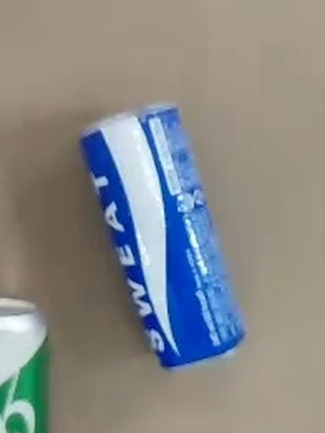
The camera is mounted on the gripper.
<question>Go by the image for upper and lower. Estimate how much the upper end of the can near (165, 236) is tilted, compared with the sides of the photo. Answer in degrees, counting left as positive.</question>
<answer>17</answer>
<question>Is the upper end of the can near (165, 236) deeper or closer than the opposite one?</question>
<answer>closer</answer>
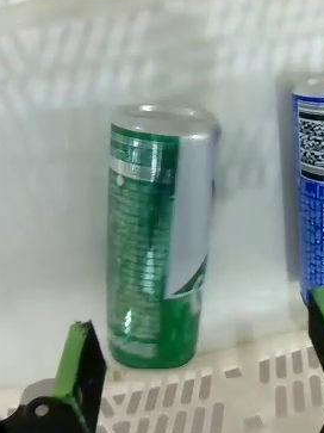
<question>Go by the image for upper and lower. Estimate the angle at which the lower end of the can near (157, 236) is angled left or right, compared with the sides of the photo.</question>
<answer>4° left</answer>
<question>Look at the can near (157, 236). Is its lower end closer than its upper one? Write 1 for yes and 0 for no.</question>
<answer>0</answer>
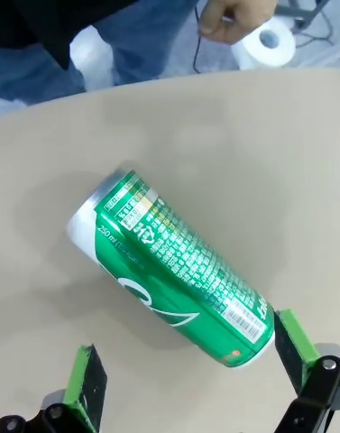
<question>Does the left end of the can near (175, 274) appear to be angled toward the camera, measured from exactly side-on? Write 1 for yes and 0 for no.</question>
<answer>1</answer>
